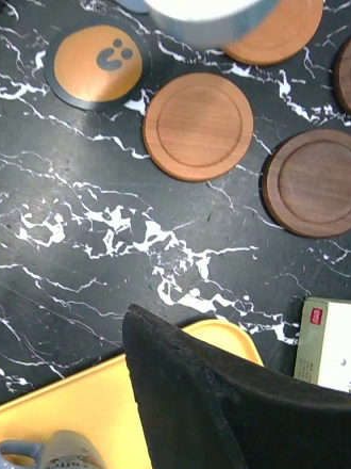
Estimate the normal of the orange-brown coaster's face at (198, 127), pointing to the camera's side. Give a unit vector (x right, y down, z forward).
[0.27, -0.03, -0.96]
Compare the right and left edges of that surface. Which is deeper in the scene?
Right.
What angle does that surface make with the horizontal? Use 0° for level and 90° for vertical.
0°.
